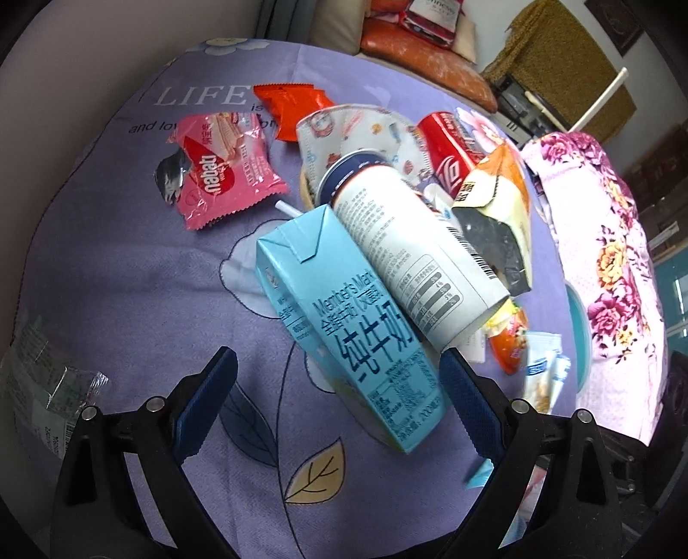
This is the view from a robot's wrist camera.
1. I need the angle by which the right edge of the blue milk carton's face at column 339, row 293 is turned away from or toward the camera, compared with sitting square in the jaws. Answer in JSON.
{"direction": "away", "degrees": 15}
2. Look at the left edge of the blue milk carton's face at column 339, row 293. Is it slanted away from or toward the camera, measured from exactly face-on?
Toward.
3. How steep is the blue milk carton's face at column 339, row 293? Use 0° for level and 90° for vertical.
4 degrees.
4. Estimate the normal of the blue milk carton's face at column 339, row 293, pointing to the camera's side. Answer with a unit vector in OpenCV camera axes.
[0.31, -0.26, -0.91]
